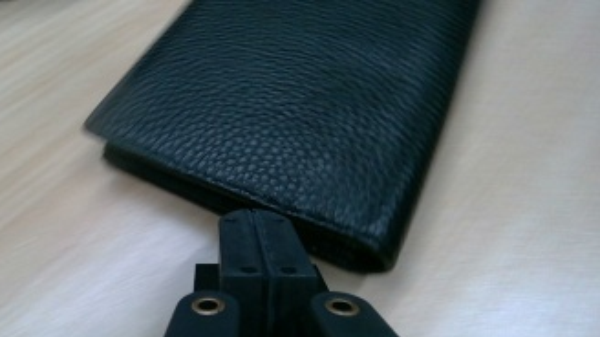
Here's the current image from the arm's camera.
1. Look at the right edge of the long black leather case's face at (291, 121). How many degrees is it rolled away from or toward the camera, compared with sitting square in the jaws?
4 deg toward
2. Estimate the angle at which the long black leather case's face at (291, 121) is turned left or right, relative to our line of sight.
6 deg right
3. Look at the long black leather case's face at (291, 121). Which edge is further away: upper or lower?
upper
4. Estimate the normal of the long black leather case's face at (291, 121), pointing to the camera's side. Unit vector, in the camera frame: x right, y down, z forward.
x=0.11, y=-0.57, z=-0.81
